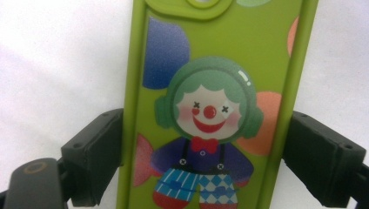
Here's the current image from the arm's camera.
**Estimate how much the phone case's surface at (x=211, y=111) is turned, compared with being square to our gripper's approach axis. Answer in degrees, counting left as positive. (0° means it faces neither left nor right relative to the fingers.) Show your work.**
Normal (right, down, forward): (-0.03, 0.14, -0.99)
Fingers: (-0.01, -0.31, 0.95)
Result: 2

